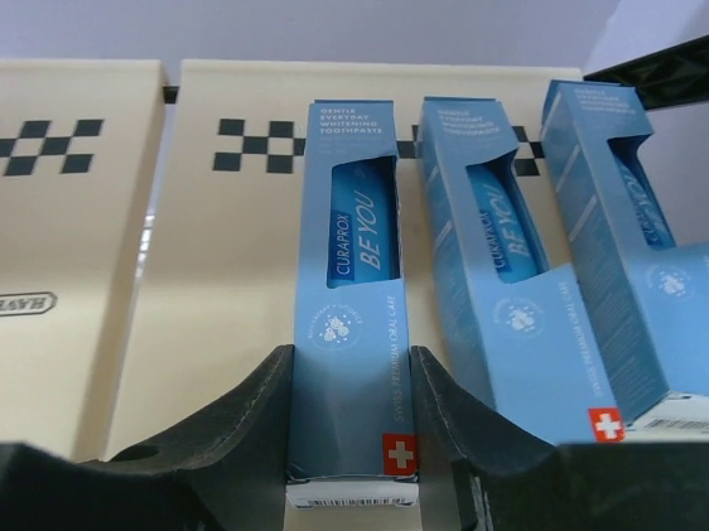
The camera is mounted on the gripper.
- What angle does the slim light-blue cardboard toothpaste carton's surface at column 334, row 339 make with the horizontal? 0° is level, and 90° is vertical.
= 3°.
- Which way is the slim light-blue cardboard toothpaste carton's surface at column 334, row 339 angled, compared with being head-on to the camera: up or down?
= Up.
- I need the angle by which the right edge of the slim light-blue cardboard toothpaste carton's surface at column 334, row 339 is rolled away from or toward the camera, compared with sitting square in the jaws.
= 4° away from the camera.
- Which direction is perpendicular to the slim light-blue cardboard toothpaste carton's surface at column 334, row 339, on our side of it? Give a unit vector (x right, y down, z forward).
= (0.02, -0.62, -0.79)
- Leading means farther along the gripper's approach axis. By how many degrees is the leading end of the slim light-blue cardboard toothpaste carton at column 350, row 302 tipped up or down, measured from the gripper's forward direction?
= 4° up.
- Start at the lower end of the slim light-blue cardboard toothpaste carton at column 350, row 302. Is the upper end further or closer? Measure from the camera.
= Further.
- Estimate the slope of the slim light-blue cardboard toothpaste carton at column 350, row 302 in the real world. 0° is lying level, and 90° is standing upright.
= 3°.
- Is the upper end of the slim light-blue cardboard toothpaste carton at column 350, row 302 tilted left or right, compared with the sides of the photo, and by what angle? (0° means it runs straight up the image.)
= 1° left.
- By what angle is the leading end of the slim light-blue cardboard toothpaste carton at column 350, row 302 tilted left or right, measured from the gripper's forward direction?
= 2° left.
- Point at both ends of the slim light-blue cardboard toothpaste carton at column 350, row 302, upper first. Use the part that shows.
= column 346, row 101 and column 354, row 505
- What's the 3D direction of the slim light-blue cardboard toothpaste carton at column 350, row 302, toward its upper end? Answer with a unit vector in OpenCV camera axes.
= (-0.02, -0.78, 0.63)
